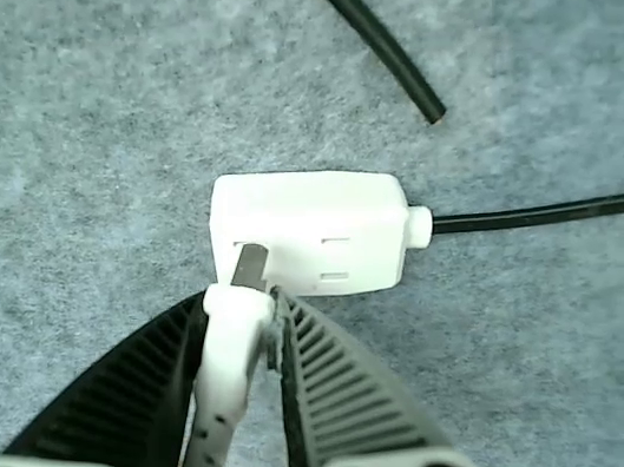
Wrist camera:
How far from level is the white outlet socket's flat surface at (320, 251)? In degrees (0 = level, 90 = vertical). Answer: 2 deg.
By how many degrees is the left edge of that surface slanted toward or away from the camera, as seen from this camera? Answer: 5 deg toward.
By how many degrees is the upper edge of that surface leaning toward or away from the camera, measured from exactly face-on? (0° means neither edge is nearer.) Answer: 40 deg toward.
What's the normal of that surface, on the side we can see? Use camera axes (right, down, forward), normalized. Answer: (0.05, 0.61, -0.79)
